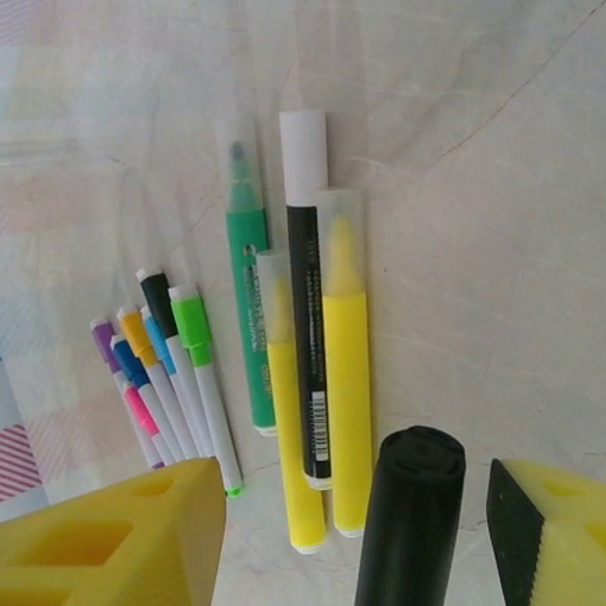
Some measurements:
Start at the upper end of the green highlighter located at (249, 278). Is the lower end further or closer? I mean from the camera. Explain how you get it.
Ends: lower (261, 436); upper (236, 119)
Axis, upper to lower (right, down, forward): [0.06, 0.97, 0.22]
Result: Further
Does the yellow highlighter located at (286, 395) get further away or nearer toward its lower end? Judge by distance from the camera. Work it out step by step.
Ends: lower (305, 554); upper (269, 251)
Axis, upper to lower (right, down, forward): [0.10, 0.97, 0.22]
Result: Further away
